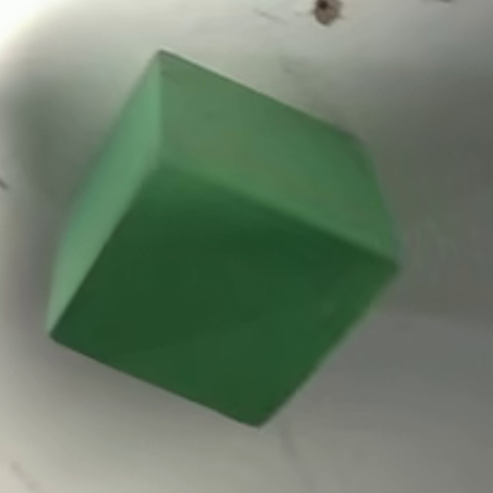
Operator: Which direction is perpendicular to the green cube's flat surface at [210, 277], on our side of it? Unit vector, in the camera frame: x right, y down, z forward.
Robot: (0.06, 0.50, -0.86)
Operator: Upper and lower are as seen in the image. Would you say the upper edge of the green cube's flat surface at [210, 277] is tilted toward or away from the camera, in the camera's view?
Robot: Toward the camera.
